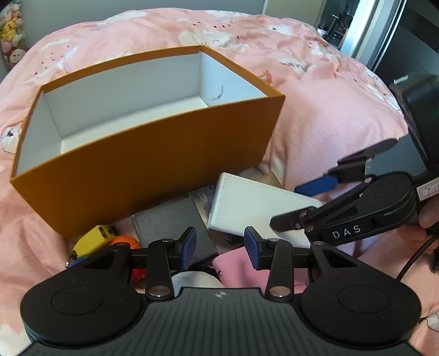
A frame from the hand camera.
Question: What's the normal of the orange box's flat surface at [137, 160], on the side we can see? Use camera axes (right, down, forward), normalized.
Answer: [0.49, 0.69, -0.52]

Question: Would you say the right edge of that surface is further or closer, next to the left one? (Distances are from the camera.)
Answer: further

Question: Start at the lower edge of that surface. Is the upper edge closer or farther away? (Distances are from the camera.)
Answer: closer

